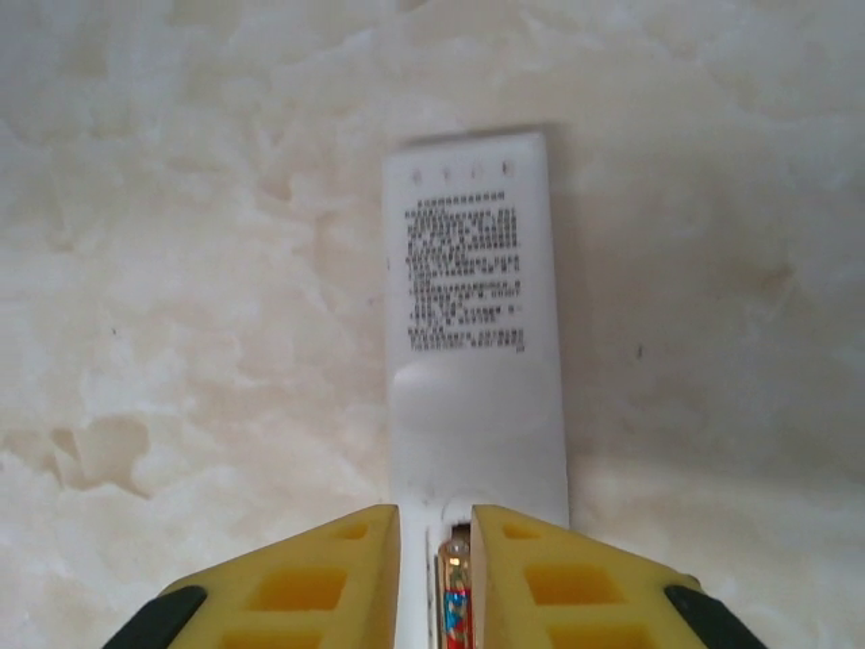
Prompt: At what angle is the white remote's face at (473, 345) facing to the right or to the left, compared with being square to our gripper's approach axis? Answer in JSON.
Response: {"direction": "left", "degrees": 14}

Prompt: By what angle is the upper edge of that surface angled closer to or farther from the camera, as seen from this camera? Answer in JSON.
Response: {"direction": "farther", "degrees": 5}

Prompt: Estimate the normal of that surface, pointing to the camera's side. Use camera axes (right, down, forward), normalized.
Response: (-0.20, -0.13, -0.97)

